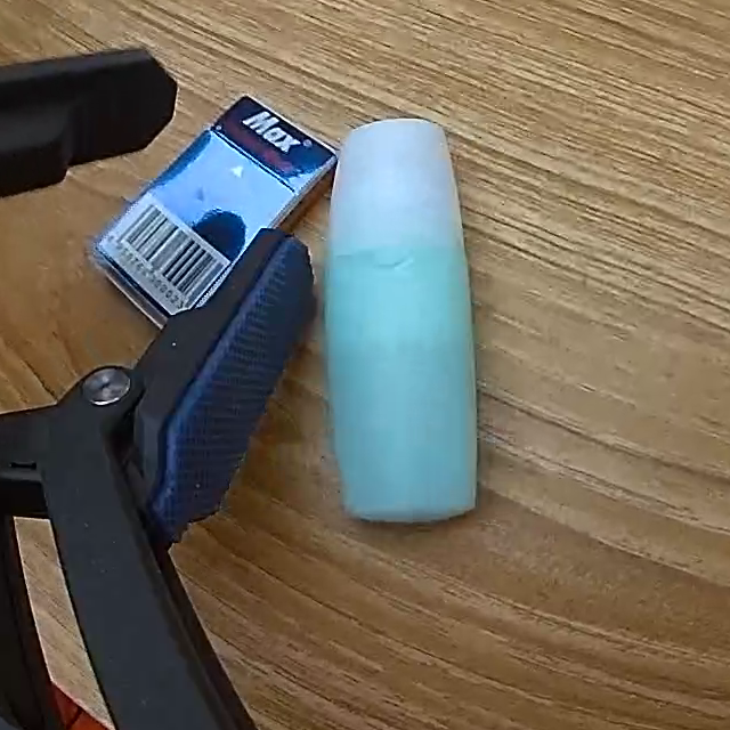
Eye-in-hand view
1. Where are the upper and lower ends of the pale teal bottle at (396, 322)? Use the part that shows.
(390, 120) and (412, 522)
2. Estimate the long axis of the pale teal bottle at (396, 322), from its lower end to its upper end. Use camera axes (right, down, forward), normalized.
(-0.02, -0.97, 0.25)
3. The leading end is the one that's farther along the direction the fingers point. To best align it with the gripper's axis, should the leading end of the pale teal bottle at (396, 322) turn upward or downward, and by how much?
Turn it 37° down.
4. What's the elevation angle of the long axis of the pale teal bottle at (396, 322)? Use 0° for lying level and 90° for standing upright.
2°.
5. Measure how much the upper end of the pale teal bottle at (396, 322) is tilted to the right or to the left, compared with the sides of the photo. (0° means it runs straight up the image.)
3° left.
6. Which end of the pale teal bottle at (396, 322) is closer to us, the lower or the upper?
Lower.
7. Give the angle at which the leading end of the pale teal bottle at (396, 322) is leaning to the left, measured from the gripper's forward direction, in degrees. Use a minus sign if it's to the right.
10
